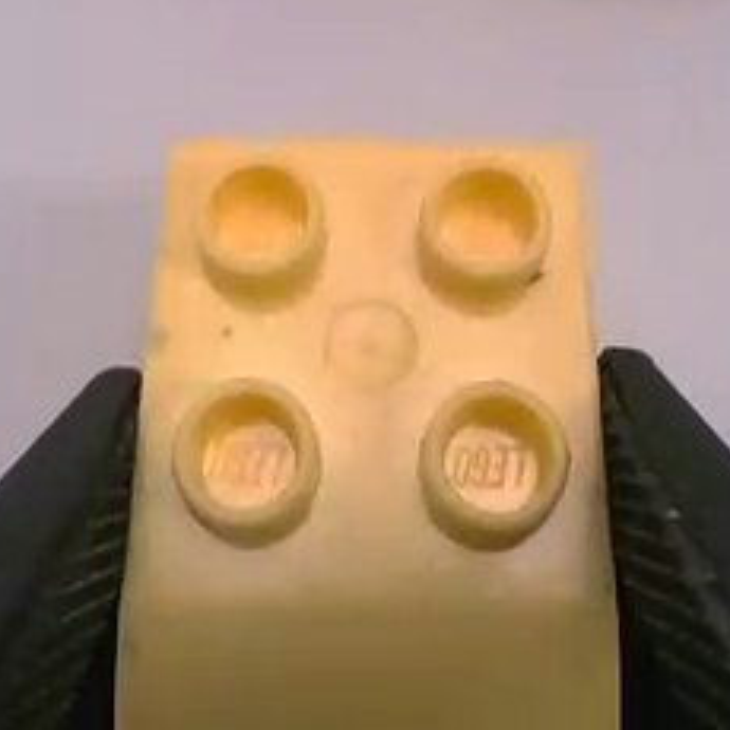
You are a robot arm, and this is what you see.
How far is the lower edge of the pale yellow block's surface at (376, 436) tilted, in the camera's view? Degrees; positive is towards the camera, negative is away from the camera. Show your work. Normal (right, down, forward): [0.00, -0.28, -0.96]
Result: 13
